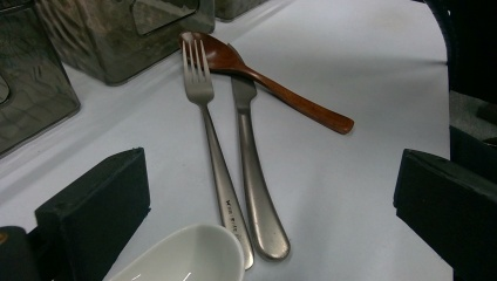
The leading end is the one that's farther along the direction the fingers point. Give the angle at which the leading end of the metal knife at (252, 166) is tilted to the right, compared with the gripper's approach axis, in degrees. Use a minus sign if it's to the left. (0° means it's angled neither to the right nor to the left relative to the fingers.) -9
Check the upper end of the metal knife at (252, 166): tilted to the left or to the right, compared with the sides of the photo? Left.
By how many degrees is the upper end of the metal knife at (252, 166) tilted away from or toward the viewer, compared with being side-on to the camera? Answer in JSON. {"direction": "away", "degrees": 41}
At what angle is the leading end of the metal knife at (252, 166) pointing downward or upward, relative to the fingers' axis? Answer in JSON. {"direction": "up", "degrees": 31}
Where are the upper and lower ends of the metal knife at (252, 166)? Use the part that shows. (236, 77) and (269, 262)
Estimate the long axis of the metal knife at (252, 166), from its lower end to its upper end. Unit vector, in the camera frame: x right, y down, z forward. [-0.13, -0.74, 0.66]
